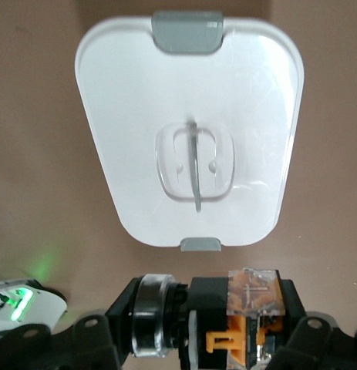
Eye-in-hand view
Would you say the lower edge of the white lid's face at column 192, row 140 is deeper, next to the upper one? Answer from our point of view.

Yes

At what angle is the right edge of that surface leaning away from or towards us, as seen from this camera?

5 degrees towards us

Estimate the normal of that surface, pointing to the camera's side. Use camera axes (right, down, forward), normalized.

[-0.10, 0.65, -0.75]

